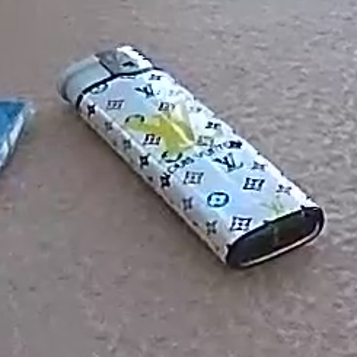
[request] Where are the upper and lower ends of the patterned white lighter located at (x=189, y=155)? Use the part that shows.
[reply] (x=83, y=53) and (x=291, y=262)
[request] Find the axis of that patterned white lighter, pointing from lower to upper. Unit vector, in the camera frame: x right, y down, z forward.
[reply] (-0.47, -0.53, 0.71)
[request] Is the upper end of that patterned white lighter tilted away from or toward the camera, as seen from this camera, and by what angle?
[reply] Away from the camera by 47°.
